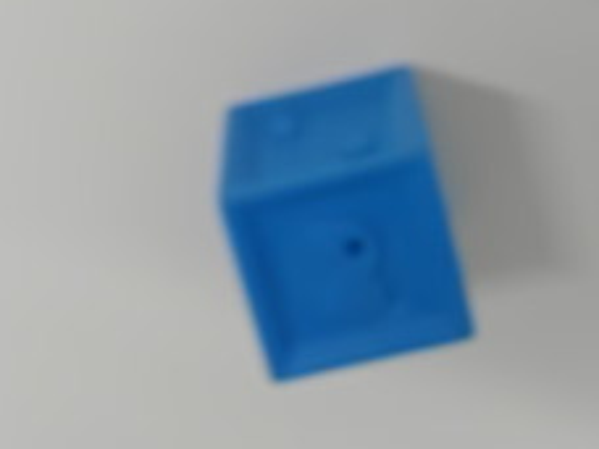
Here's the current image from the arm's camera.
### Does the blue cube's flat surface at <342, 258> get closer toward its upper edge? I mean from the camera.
yes

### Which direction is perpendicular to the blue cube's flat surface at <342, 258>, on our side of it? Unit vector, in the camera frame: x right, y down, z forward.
[-0.02, 0.44, -0.90]

